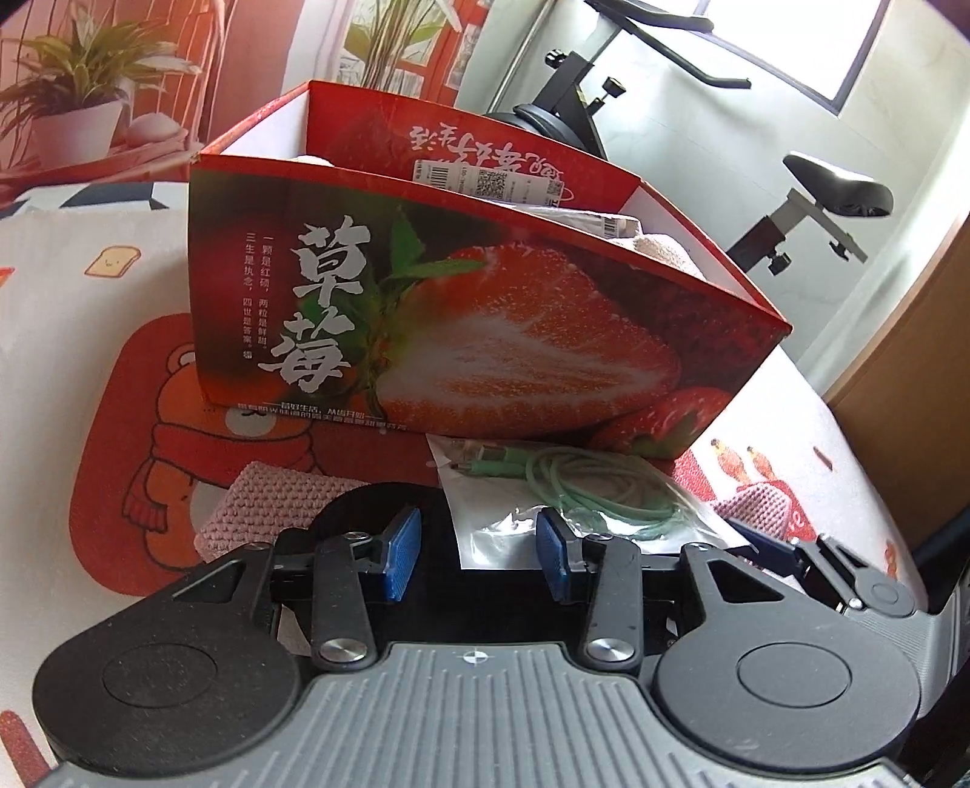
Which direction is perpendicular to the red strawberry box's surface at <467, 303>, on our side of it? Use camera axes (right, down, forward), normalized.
[0.14, 0.71, -0.69]
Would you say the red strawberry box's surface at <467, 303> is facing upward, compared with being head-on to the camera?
No.
